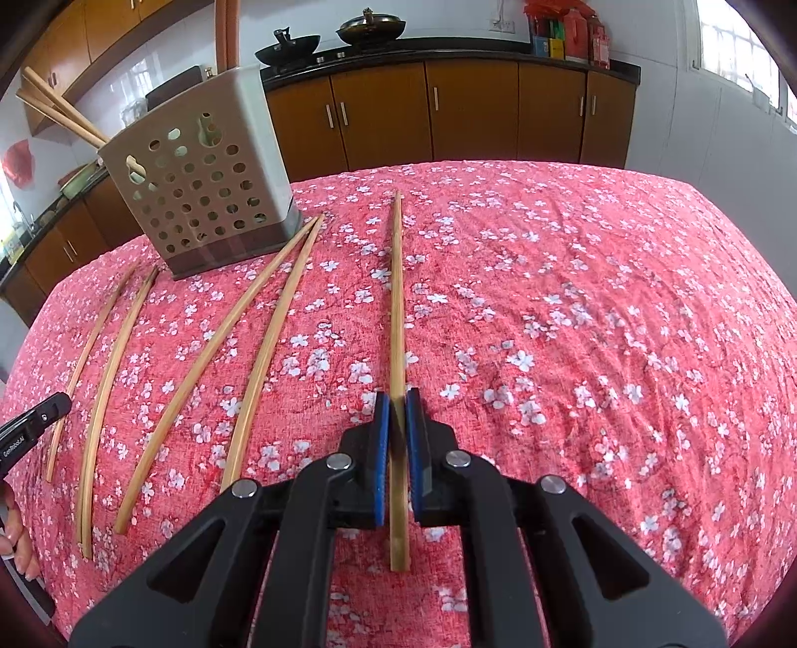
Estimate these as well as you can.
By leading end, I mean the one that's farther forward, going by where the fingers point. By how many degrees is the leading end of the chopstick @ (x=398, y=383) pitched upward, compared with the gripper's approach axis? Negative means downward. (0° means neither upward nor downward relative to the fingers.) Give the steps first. Ends: upper (x=397, y=191); lower (x=399, y=571)
Axis, lower to upper (right, down, forward): (-0.01, -0.76, 0.65)
Fingers: (0.00, -0.26, 0.97)
Result: 35
